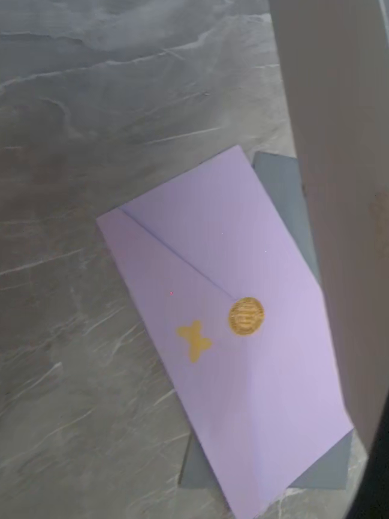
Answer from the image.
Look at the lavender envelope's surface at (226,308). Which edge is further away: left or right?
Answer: left
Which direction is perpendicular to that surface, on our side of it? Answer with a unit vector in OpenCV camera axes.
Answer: [-0.27, -0.12, -0.96]
